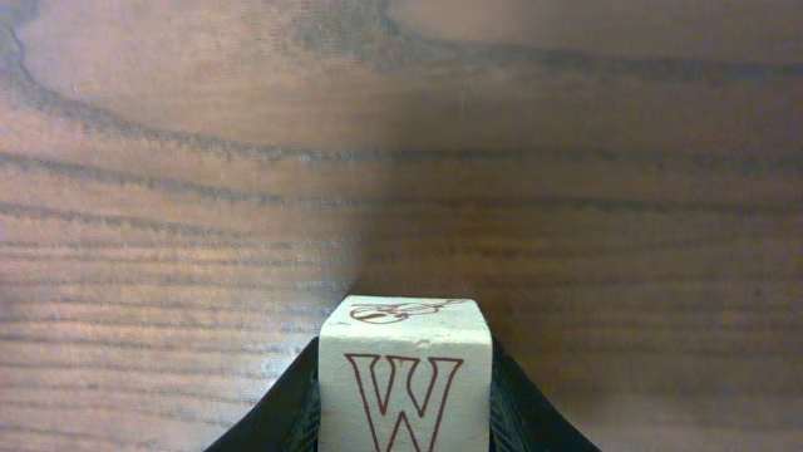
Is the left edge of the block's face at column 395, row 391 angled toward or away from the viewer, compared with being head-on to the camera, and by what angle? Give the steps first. Normal (right, down, forward): x=-0.03, y=0.07, z=-1.00
Result: away from the viewer by 3°
